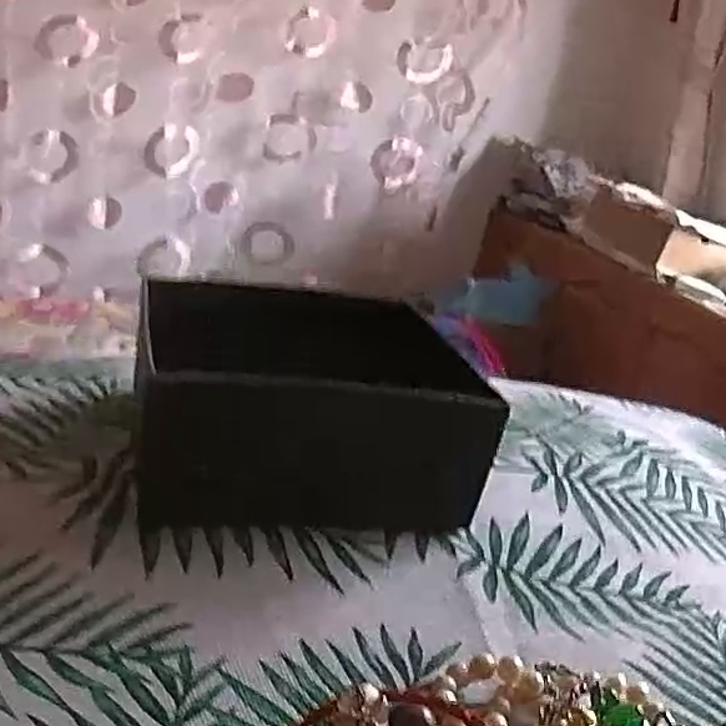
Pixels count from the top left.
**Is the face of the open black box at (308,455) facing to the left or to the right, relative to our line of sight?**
right

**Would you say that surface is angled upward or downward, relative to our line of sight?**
down

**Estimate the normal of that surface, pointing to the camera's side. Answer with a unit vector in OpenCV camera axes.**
[0.23, 0.38, -0.89]

